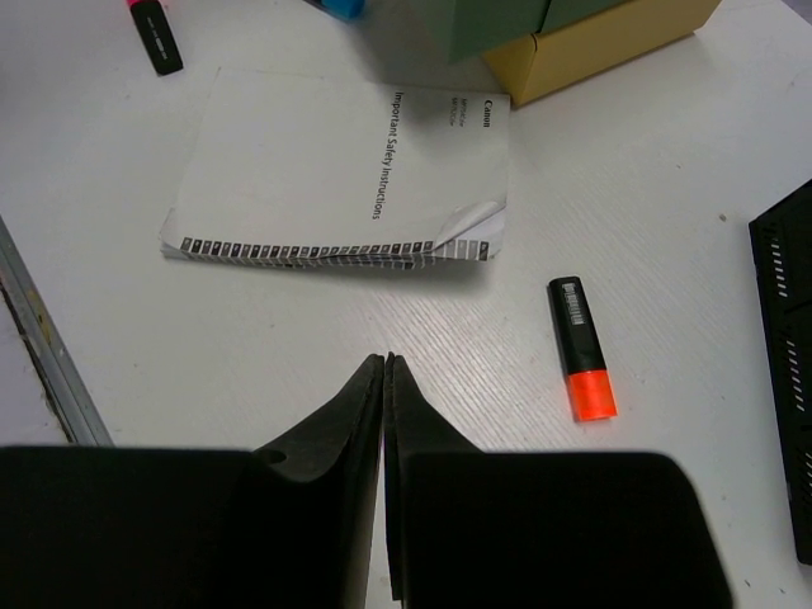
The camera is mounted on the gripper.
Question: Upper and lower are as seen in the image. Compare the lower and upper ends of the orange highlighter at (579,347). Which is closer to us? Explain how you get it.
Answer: Ends: lower (596,419); upper (562,278)
Axis, upper to lower (right, down, forward): (0.11, 0.93, -0.35)
Result: the lower end

